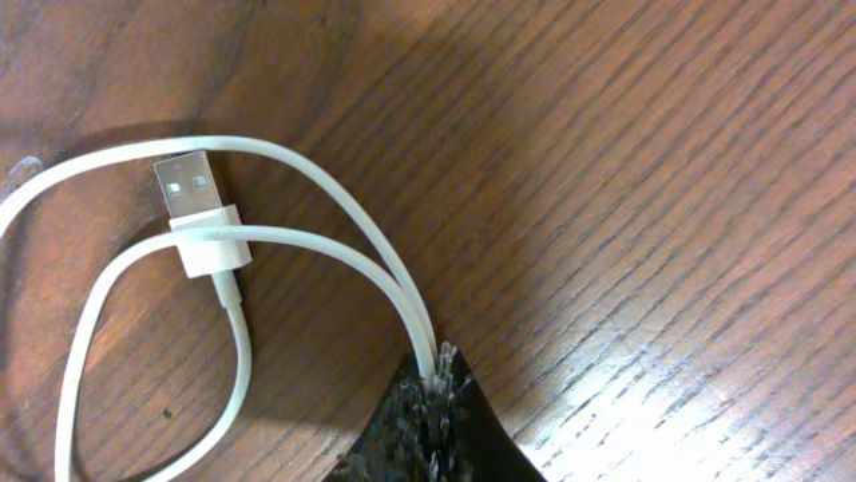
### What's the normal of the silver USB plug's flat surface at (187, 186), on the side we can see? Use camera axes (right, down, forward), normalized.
[-0.03, 0.10, -0.99]

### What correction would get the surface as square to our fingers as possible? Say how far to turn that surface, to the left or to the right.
turn it to the right by 2°

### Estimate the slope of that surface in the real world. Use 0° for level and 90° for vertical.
3°

